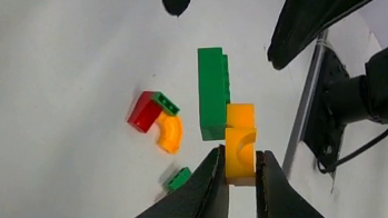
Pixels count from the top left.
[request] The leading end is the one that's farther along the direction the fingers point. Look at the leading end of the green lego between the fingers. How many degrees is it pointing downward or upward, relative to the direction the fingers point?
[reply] up by 17 degrees
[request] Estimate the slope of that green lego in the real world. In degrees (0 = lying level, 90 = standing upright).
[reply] 1 degree
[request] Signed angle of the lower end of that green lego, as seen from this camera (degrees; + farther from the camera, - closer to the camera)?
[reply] -25
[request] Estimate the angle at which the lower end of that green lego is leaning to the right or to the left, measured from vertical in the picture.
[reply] 0 degrees
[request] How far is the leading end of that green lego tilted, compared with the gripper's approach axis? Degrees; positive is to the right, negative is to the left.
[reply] -3
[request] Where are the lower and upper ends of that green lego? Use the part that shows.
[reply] (213, 140) and (213, 48)
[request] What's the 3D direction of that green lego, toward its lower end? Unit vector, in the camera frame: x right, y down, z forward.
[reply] x=-0.02, y=0.92, z=-0.39
